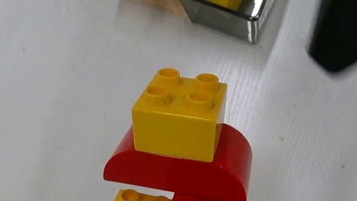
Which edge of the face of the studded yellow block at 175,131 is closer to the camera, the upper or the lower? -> The upper edge.
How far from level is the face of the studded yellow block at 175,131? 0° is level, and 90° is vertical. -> 37°.
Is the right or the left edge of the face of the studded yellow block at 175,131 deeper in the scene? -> The left edge.
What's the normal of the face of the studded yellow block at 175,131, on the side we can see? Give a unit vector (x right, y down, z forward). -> (-0.23, 0.42, -0.88)
